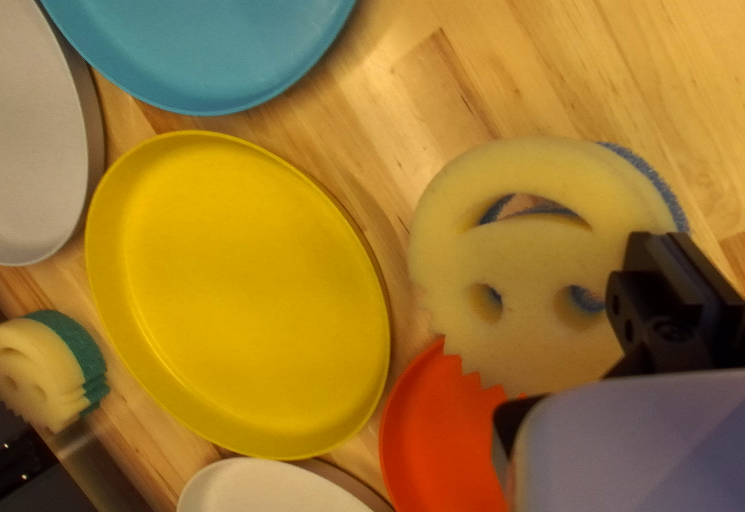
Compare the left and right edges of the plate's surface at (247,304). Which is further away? Left.
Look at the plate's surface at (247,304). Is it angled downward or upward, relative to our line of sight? Down.
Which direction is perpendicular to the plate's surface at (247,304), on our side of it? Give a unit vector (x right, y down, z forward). x=-0.44, y=0.30, z=-0.85
